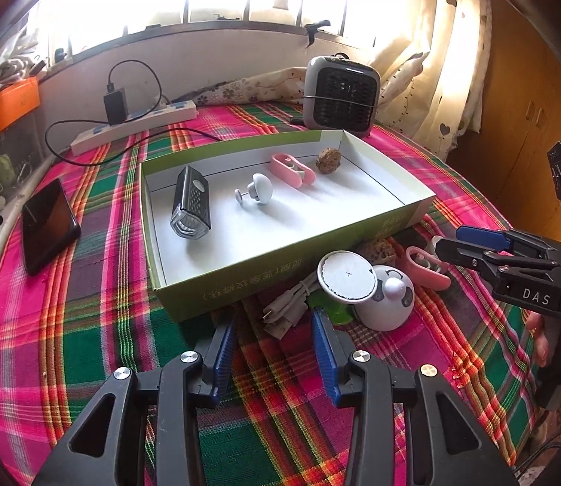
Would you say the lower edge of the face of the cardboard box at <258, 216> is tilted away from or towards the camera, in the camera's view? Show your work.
Normal (right, down, forward): (0.11, -0.67, -0.74)
Result: Towards
